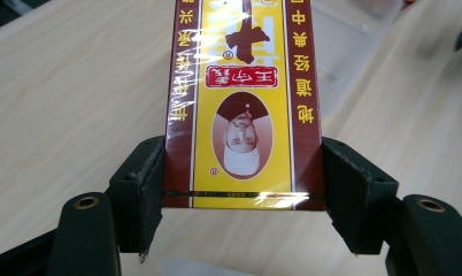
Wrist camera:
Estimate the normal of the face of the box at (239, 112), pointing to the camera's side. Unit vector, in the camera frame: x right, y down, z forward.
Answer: (0.04, -0.26, -0.96)
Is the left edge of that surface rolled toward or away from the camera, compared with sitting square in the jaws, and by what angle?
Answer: 1° away
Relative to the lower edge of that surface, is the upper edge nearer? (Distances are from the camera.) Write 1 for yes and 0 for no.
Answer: 0
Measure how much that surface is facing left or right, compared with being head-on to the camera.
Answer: 4° right
